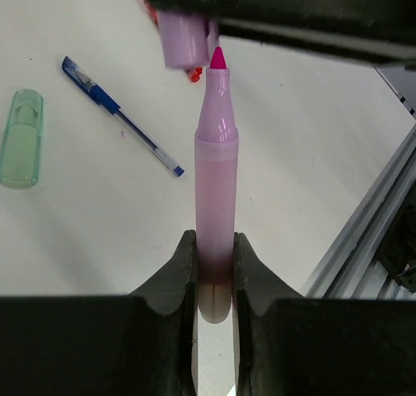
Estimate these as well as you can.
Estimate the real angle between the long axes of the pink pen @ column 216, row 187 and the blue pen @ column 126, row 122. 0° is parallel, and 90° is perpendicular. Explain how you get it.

Ends: lower column 216, row 322; upper column 217, row 47
Axis, upper to lower (right, down, forward): (0.01, 0.92, 0.40)
Other ends: right column 181, row 174; left column 62, row 60
Other axis, left to right: (0.72, 0.69, 0.12)
Result: 47 deg

